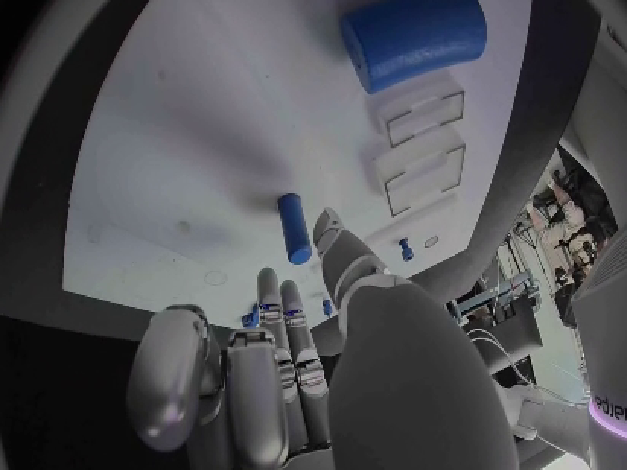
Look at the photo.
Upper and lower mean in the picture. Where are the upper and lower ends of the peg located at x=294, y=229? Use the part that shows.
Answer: x=287, y=193 and x=302, y=264
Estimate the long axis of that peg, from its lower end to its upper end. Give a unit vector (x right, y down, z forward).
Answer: [-0.24, -0.78, 0.58]
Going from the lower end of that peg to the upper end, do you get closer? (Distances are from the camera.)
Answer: Nope
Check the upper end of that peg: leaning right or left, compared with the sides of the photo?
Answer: Left
